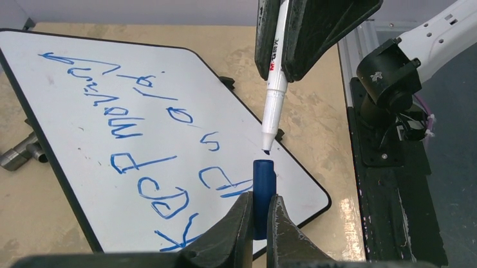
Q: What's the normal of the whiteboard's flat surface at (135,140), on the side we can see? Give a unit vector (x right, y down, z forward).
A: x=0.37, y=-0.74, z=-0.56
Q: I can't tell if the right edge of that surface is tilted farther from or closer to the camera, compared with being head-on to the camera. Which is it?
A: Farther.
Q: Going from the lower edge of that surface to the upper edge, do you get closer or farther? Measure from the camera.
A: Farther.
